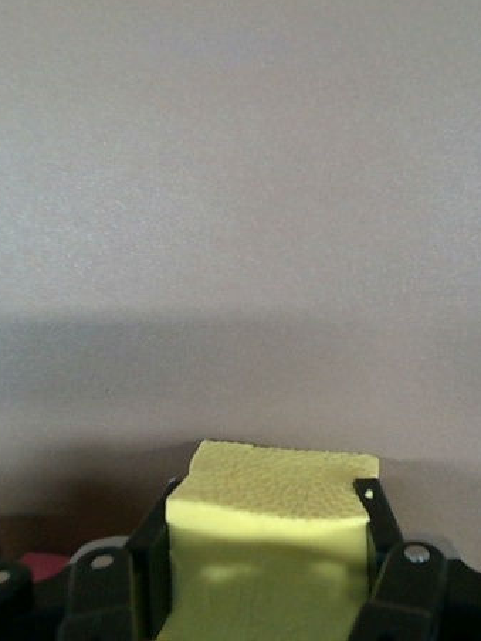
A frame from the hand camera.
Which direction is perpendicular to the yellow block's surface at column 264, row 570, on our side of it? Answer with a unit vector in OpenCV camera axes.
x=-0.20, y=0.02, z=-0.98
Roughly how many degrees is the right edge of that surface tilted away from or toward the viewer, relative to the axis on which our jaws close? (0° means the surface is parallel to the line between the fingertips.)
4° toward the viewer
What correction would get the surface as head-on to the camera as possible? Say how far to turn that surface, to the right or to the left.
Turn it 9° to the right
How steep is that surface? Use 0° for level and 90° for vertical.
3°
